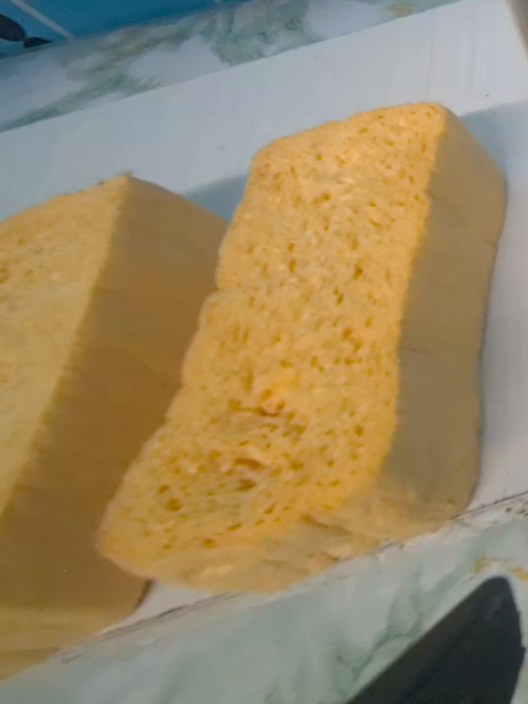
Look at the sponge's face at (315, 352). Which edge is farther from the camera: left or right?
Left.
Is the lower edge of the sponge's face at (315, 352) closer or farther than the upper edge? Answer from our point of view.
Closer.
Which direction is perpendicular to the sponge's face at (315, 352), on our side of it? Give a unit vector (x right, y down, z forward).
[-0.66, -0.42, -0.62]
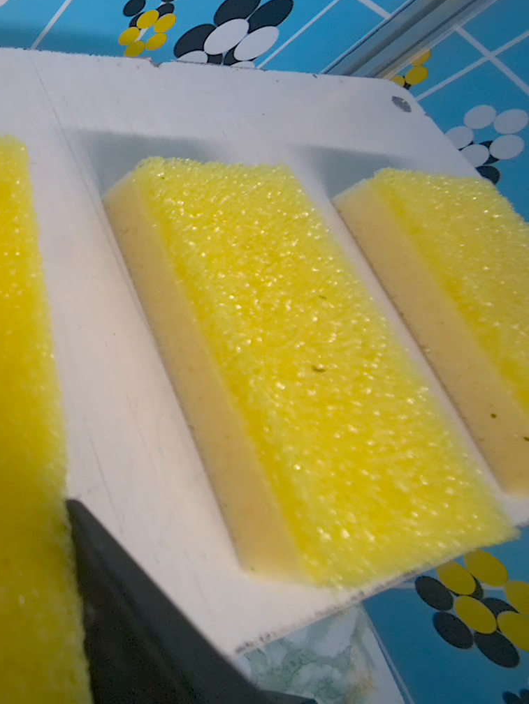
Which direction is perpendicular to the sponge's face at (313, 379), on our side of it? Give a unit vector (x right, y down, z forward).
[0.73, -0.35, -0.59]
